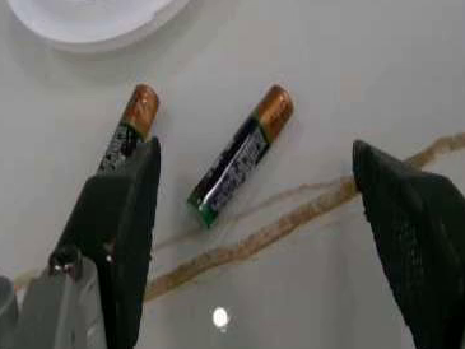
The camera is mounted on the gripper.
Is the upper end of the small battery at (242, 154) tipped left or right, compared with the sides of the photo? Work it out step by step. Ends: upper (288, 93); lower (197, 215)
Result: Right.
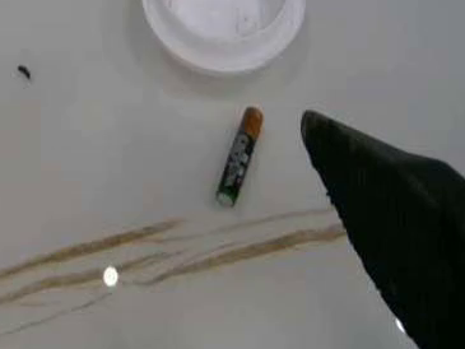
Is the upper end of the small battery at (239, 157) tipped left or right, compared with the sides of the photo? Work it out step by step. Ends: upper (257, 108); lower (222, 206)
Result: Right.
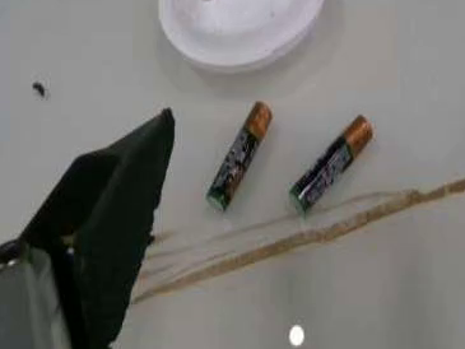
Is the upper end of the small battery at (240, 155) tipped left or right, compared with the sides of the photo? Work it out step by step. Ends: upper (266, 105); lower (214, 206)
Result: Right.
